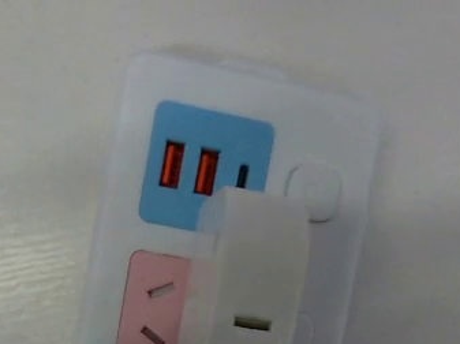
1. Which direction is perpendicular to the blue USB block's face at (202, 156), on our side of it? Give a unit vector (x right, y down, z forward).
[0.08, -0.27, -0.96]
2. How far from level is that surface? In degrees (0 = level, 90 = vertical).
6°
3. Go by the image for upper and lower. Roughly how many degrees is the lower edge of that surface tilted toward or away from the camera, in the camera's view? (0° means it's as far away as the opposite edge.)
17° toward the camera
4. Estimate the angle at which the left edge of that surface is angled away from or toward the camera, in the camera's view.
2° toward the camera
